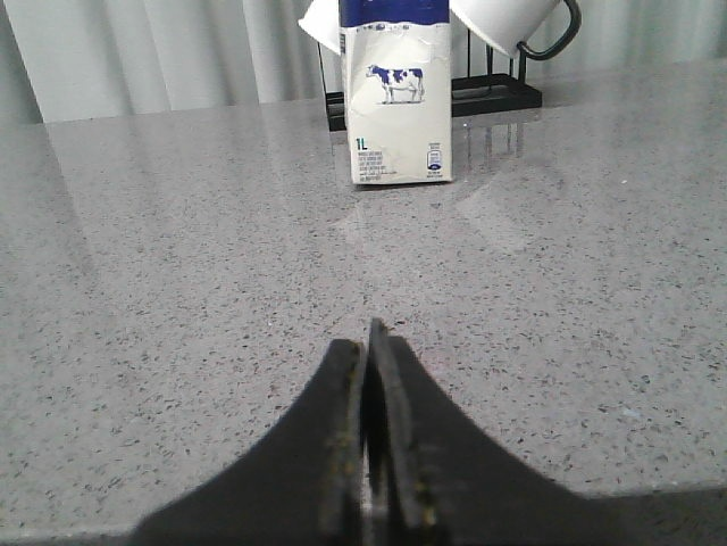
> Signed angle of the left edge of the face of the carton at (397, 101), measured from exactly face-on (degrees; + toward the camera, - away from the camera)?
0
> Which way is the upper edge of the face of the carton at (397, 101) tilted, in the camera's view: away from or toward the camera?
Toward the camera
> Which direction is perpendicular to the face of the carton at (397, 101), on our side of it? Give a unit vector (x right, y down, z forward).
(-0.06, 0.49, -0.87)
